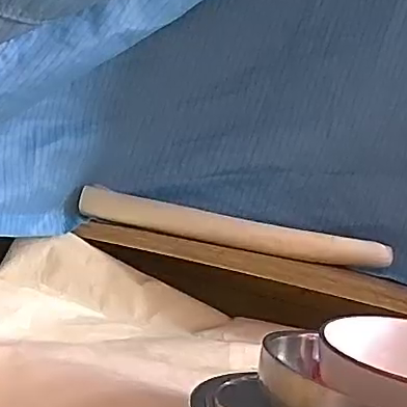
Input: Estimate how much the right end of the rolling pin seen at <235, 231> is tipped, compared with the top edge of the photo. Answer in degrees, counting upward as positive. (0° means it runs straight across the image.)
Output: -11
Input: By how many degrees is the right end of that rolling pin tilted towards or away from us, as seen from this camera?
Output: 6° away
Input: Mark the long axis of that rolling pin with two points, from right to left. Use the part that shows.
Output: <391, 265> and <78, 203>
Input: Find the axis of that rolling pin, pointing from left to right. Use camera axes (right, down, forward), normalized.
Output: [0.98, 0.19, 0.05]
